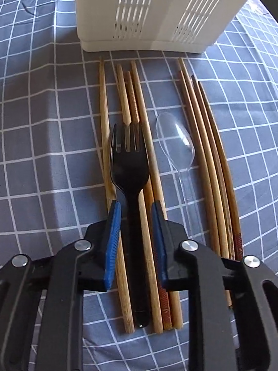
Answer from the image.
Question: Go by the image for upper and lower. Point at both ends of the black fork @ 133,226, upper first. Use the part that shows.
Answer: 127,122 and 139,327

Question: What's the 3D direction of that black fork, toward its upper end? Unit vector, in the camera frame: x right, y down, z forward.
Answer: [-0.06, -1.00, -0.02]

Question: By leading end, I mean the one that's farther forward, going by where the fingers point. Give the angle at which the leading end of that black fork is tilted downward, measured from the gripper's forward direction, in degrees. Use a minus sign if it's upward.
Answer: -68

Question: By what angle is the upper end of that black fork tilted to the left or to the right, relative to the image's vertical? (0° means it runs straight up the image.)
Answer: Left by 3 degrees

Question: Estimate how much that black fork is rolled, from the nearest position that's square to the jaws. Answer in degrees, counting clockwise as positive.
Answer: -4

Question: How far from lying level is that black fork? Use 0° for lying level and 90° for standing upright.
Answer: 5 degrees

